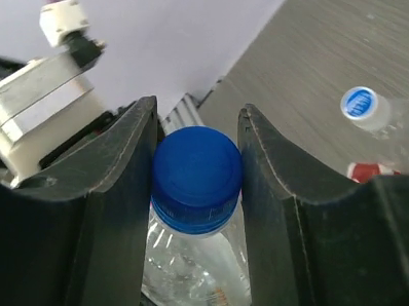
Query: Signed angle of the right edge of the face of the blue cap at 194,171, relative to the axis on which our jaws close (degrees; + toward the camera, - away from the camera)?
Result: -3
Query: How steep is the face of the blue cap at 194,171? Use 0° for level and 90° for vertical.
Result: 51 degrees
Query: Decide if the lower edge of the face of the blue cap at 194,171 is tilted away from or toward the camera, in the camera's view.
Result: Toward the camera
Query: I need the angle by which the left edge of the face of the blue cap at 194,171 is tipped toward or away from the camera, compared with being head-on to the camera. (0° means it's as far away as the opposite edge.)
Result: Toward the camera by 2 degrees
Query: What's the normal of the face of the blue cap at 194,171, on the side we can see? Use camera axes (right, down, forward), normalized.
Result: [0.06, -0.40, -0.91]
